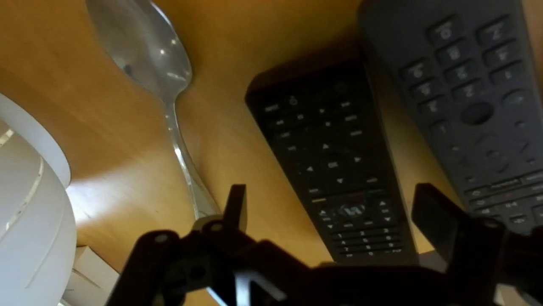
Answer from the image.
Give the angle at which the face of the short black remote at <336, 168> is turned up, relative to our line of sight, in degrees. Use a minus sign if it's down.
-44

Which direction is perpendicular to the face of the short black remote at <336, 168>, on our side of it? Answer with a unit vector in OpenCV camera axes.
(-0.17, 0.66, -0.73)

